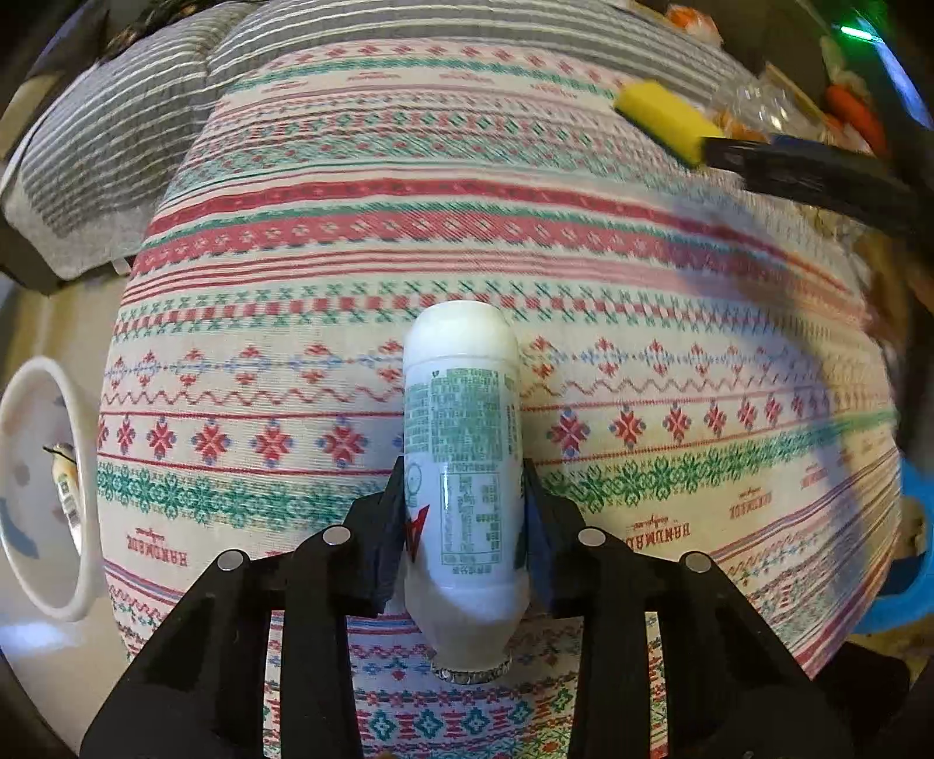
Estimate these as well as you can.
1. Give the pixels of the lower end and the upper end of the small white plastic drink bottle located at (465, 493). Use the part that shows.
(467, 683) and (463, 300)
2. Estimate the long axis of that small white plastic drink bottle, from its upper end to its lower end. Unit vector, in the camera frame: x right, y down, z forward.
[0.01, 0.96, -0.28]
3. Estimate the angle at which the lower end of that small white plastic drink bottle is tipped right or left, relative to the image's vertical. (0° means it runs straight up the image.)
1 degree right
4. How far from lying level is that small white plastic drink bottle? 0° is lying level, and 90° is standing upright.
1 degree
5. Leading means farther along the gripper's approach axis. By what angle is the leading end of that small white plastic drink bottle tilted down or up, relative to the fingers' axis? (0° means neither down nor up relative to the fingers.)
59 degrees up
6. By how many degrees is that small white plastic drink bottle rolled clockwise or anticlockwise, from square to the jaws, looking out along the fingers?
1 degree anticlockwise
